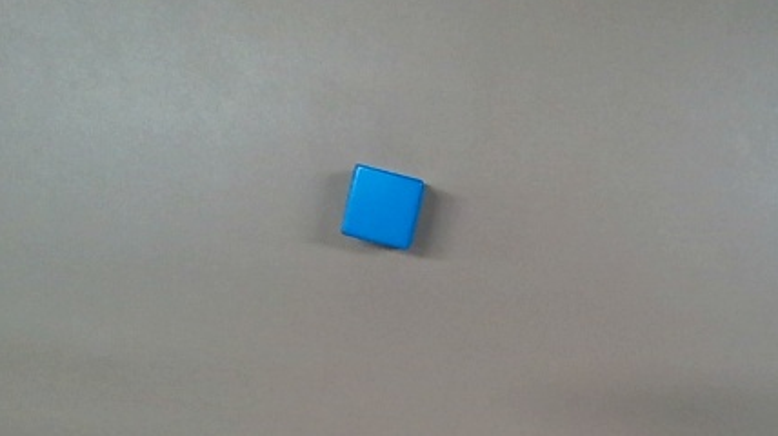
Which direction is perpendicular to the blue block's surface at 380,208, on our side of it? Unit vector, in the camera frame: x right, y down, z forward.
x=-0.06, y=0.01, z=-1.00
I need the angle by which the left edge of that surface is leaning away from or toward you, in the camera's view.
away from me by 4°
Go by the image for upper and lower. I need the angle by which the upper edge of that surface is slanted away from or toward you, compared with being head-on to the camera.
0°
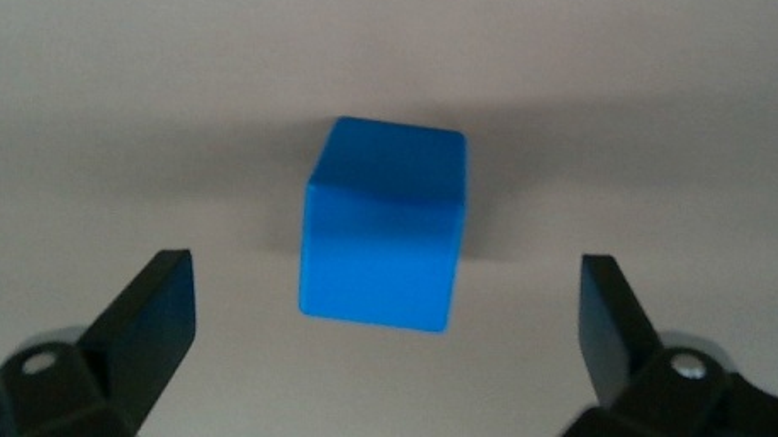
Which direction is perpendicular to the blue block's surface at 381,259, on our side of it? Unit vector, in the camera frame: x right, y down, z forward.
x=-0.10, y=0.53, z=-0.84
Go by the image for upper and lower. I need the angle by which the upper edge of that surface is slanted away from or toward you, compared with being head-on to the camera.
toward me by 36°
